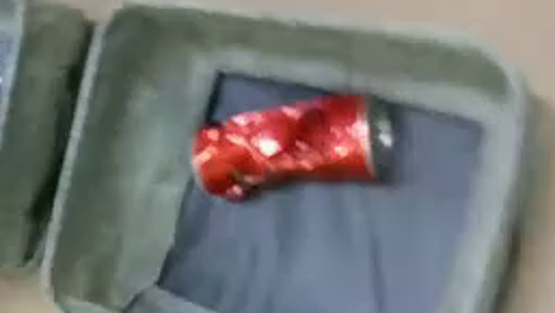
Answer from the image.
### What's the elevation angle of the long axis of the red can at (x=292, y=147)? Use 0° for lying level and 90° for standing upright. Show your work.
Ends: left (x=192, y=165); right (x=391, y=128)
Axis, right to left (right, down, forward): x=-0.88, y=0.15, z=0.46
Up: x=-0.40, y=-0.21, z=-0.89
Result: 5°

